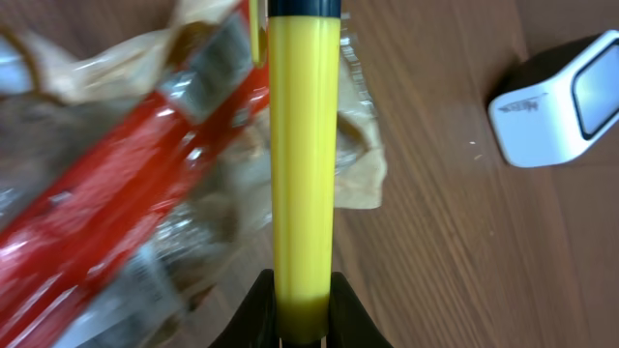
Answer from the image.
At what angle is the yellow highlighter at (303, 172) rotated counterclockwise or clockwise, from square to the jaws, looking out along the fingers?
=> counterclockwise by 1 degree
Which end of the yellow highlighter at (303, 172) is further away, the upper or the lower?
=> the lower end
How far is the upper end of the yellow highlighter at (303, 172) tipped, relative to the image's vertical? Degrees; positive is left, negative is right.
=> 0
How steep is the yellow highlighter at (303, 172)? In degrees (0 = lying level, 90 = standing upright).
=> 15 degrees
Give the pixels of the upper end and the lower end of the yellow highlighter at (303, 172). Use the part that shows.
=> (302, 0) and (304, 344)
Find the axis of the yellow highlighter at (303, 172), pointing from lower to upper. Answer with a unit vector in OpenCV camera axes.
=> x=0.00, y=-0.96, z=-0.27
